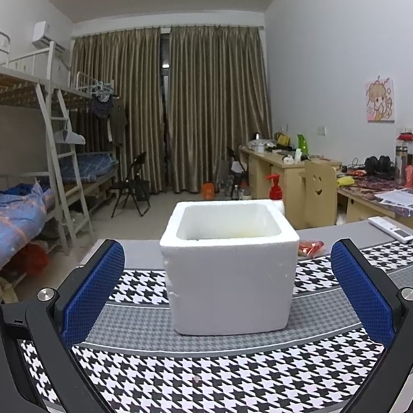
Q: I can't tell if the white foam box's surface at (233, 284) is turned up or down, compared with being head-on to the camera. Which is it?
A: down
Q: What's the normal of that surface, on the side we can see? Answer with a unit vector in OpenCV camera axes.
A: (-0.03, 0.31, -0.95)
